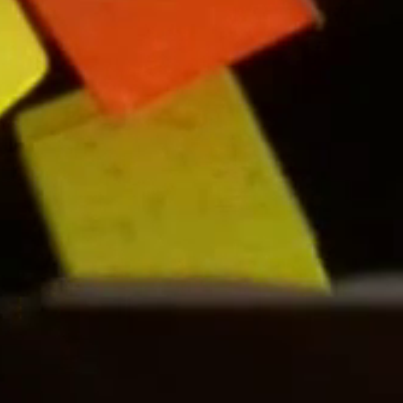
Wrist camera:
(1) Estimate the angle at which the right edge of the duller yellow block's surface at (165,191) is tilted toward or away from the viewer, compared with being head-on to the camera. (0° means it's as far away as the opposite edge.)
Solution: Away by 1°
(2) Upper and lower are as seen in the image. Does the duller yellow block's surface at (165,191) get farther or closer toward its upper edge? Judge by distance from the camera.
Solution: Farther
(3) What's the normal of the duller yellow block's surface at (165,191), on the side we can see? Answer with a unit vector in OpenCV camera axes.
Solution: x=0.04, y=-0.21, z=-0.98
